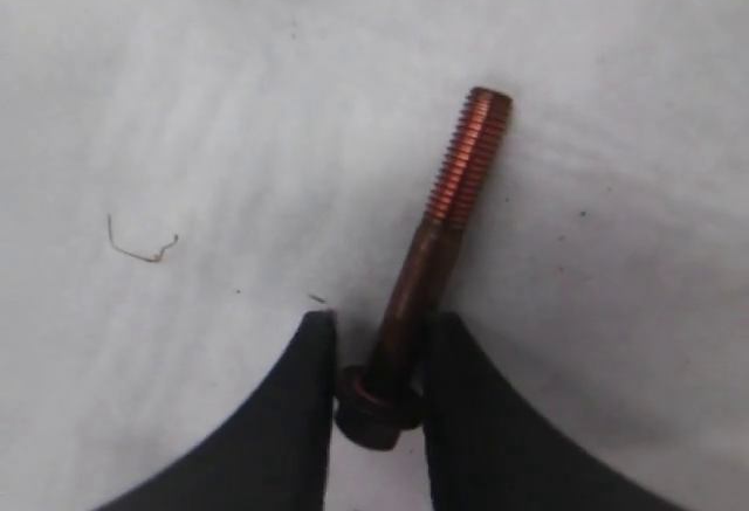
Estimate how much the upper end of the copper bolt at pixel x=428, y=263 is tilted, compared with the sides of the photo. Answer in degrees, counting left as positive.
-21
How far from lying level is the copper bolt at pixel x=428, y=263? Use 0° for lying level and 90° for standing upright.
5 degrees
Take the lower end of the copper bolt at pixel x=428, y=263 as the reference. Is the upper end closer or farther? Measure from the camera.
closer
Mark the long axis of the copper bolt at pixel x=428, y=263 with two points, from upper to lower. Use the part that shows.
x=493, y=90 and x=360, y=444
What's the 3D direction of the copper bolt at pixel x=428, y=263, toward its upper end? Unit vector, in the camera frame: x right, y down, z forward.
(0.34, -0.92, -0.19)
